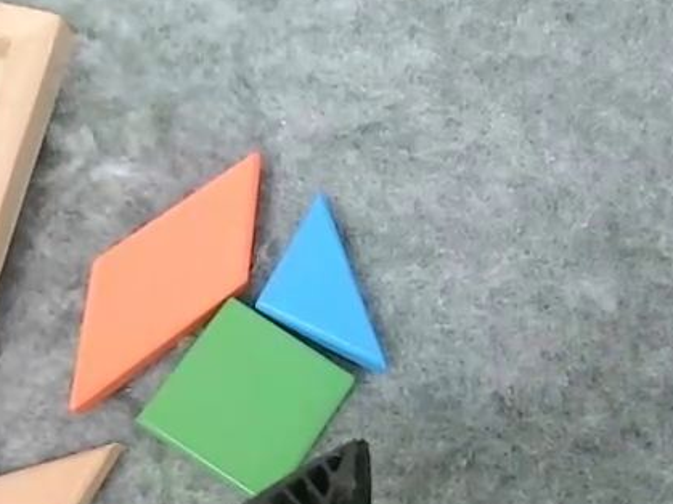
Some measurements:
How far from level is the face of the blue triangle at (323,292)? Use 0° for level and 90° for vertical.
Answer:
1°
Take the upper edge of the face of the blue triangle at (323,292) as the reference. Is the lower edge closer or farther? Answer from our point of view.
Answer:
closer
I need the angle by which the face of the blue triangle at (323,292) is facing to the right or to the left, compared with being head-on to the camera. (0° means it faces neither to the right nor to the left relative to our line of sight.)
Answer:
right by 1°
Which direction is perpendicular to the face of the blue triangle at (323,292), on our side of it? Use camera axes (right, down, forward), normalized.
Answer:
(0.03, -0.37, -0.93)
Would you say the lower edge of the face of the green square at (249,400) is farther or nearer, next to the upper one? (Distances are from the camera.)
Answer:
nearer
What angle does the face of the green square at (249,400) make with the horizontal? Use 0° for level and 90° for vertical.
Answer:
0°
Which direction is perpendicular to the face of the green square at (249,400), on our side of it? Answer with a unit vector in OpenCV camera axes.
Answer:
(0.04, -0.36, -0.93)
